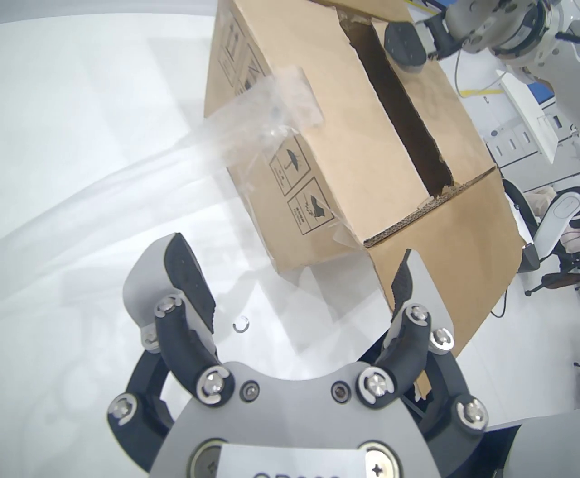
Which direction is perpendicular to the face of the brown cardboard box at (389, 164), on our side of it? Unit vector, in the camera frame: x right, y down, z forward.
x=0.40, y=-0.24, z=-0.88
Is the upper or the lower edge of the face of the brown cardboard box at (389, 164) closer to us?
lower
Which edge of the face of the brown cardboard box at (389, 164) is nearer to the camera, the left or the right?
left
